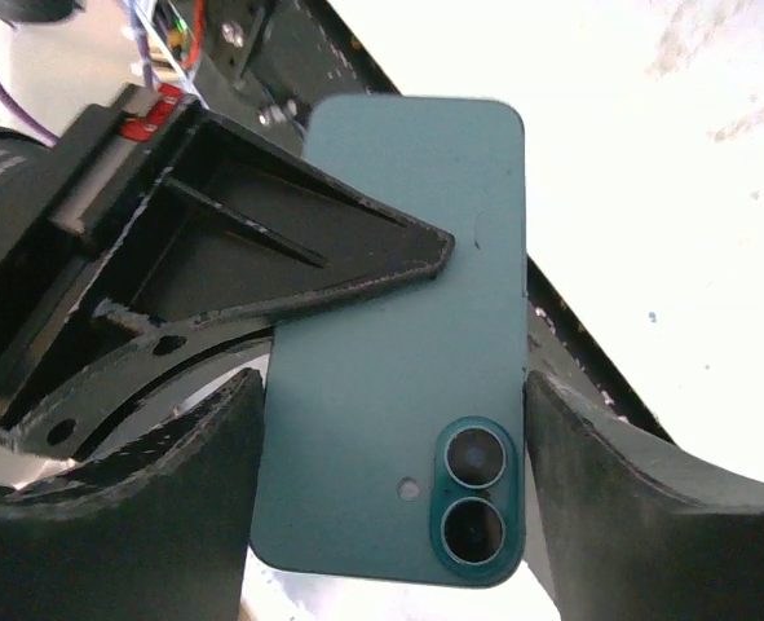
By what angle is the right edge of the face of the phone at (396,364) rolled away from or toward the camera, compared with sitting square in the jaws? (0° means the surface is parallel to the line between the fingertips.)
Toward by 2°
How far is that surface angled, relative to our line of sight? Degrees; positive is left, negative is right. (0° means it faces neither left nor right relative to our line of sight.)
3
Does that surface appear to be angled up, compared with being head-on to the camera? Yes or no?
Yes
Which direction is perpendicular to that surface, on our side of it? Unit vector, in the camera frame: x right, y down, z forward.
x=-0.08, y=-0.34, z=-0.94
